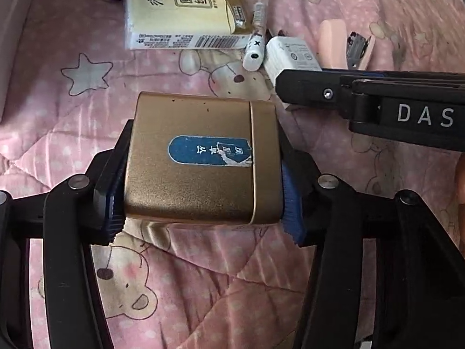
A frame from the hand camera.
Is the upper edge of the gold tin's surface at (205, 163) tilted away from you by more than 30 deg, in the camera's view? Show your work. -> Normal (right, down, forward): [0.18, -0.20, -0.96]
Result: No
